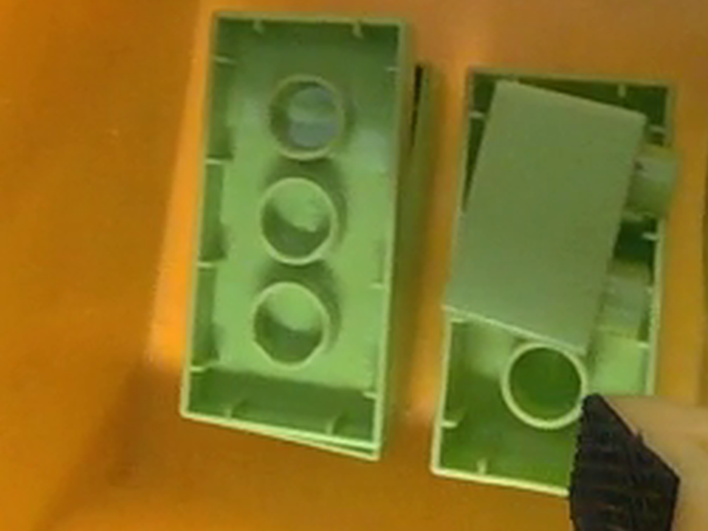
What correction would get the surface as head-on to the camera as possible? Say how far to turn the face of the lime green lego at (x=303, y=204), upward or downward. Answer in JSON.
{"turn": "up", "degrees": 5}

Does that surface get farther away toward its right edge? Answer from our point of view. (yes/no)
No.

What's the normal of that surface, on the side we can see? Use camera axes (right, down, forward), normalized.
(-0.13, 0.14, -0.98)

